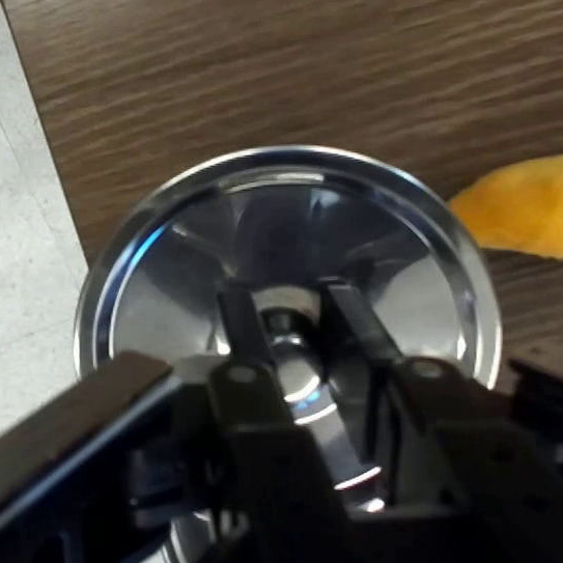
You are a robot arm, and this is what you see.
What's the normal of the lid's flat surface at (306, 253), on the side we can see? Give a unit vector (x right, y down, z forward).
[0.00, 0.29, -0.96]
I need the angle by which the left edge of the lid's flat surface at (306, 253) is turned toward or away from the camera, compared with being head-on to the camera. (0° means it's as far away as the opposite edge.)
2 degrees toward
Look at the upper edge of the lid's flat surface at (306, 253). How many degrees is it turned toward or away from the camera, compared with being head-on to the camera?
15 degrees toward
